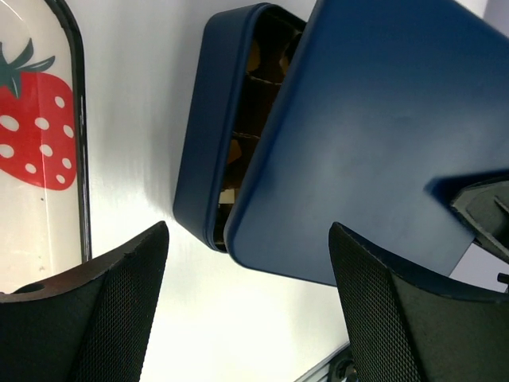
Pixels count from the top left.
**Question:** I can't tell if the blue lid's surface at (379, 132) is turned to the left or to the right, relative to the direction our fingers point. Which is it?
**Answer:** to the right

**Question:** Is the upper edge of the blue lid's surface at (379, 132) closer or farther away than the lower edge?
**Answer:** closer

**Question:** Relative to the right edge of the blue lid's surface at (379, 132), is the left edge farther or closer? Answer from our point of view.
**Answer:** closer

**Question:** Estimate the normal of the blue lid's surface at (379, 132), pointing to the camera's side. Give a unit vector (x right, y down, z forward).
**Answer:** x=0.24, y=0.37, z=-0.90

